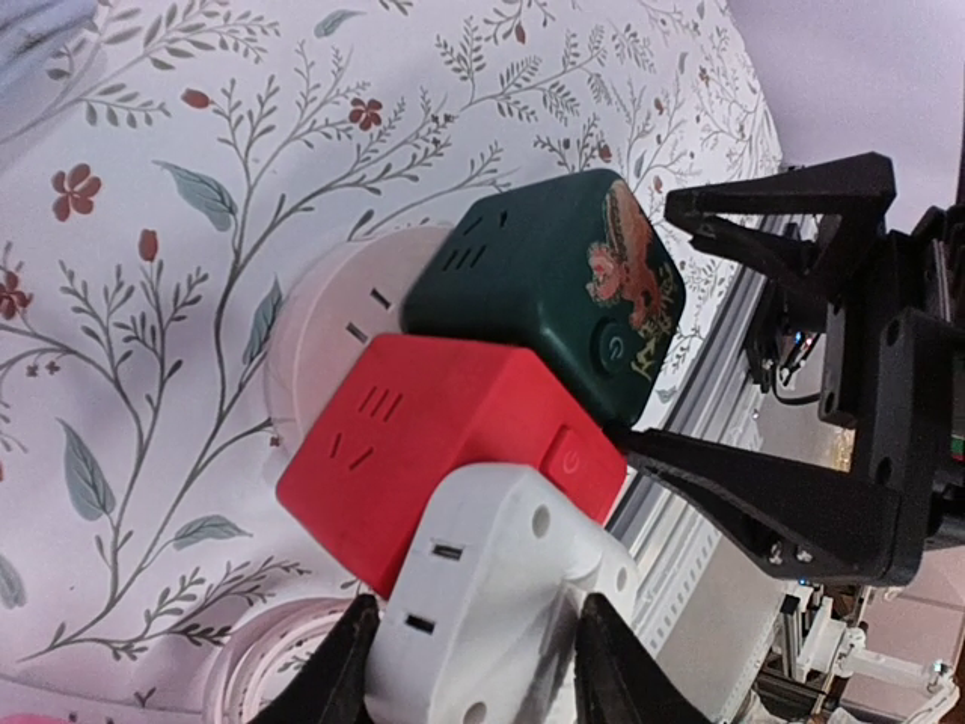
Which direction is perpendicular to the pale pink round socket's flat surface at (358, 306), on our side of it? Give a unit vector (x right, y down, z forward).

x=0.56, y=0.01, z=-0.83

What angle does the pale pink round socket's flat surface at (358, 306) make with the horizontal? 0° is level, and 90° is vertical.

7 degrees

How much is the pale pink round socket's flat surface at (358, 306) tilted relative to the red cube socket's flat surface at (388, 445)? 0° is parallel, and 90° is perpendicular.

79 degrees

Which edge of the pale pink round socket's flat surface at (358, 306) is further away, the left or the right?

right

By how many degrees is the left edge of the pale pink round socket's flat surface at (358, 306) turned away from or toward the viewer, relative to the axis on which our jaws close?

33 degrees toward

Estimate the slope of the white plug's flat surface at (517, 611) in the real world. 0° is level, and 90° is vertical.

12 degrees

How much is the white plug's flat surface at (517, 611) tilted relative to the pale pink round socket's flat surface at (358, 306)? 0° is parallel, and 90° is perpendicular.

16 degrees

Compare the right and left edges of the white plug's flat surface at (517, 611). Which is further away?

right

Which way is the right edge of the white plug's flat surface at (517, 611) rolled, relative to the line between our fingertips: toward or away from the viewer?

away

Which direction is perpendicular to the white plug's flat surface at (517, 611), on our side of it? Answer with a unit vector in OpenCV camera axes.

x=0.76, y=-0.05, z=-0.65

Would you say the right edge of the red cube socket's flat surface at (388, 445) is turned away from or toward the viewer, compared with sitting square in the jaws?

toward

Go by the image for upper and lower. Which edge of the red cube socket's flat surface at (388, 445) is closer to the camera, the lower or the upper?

lower

